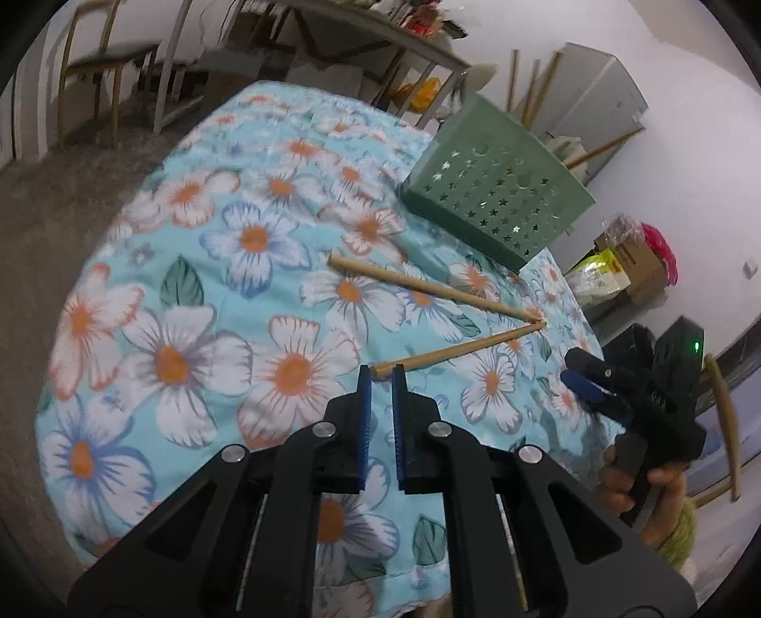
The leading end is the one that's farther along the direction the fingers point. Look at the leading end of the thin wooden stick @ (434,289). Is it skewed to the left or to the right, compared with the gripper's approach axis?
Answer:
Right
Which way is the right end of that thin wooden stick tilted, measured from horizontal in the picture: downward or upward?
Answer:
Down
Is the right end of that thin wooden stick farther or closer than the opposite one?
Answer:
Farther
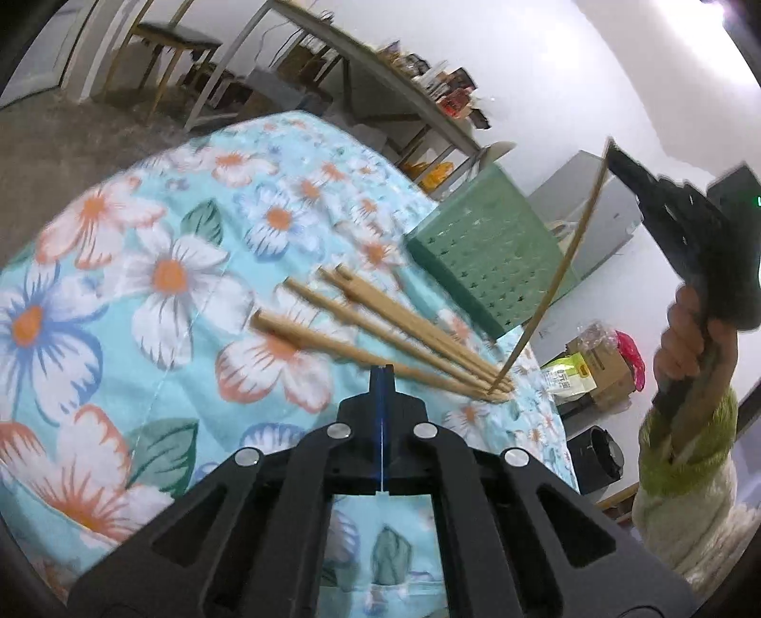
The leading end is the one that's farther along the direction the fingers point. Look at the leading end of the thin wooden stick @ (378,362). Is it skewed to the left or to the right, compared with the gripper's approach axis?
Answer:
Right
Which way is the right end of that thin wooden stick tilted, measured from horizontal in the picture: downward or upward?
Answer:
Down
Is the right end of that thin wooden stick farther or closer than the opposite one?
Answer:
Farther
